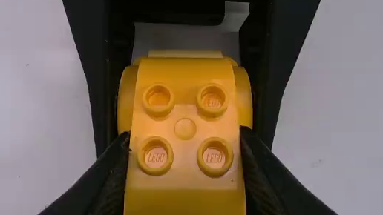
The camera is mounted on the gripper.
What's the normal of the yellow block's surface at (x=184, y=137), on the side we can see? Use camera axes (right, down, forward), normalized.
x=-0.01, y=-0.35, z=-0.94
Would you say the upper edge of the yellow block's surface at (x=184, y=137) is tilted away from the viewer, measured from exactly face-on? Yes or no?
yes
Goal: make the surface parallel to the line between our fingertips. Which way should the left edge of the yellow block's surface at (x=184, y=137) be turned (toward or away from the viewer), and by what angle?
turn it 1° toward the viewer
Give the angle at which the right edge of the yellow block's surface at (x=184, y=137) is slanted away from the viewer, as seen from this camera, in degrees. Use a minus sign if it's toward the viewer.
-2
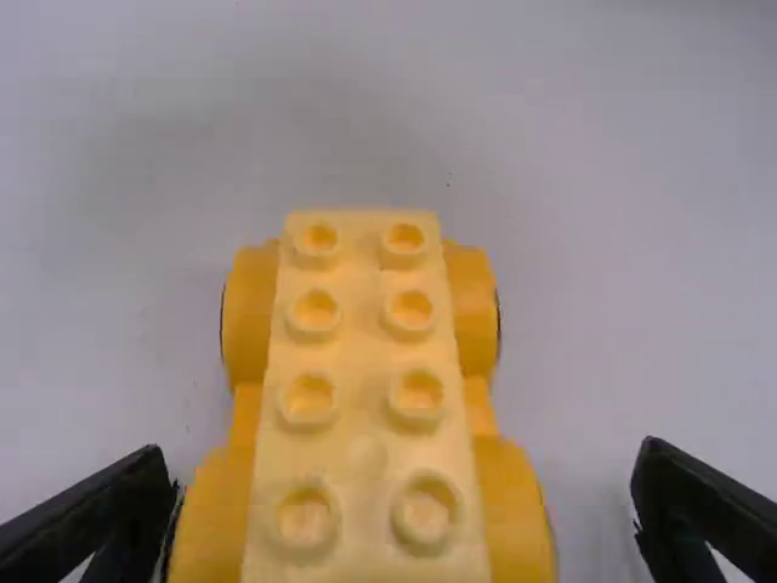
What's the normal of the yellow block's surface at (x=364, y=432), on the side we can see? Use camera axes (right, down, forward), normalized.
x=0.07, y=-0.60, z=-0.80
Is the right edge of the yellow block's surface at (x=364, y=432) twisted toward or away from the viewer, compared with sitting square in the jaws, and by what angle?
5° away
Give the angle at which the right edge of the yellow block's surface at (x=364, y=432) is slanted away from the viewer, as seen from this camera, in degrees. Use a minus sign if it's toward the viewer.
2
